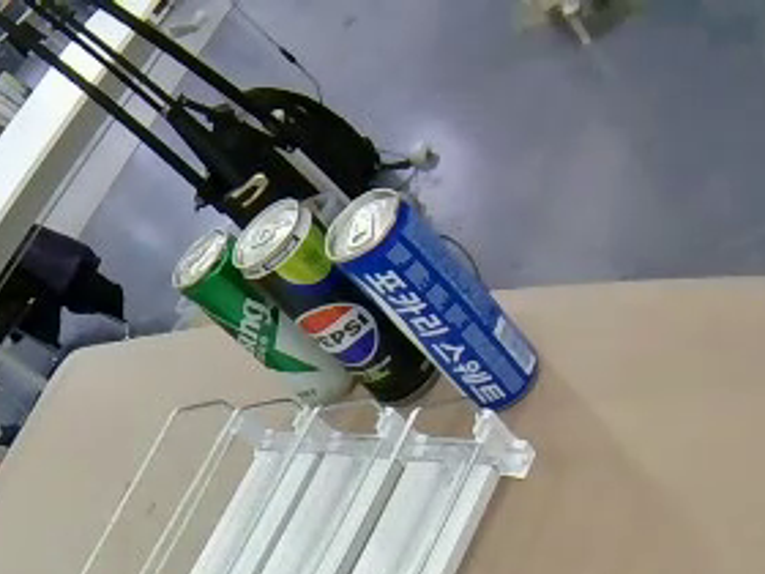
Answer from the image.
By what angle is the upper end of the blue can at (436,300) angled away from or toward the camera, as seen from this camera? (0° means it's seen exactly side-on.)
Toward by 29°.
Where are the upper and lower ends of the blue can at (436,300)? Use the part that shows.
(344,209) and (523,394)
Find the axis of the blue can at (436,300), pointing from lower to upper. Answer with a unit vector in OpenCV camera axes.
(-0.65, -0.63, -0.43)
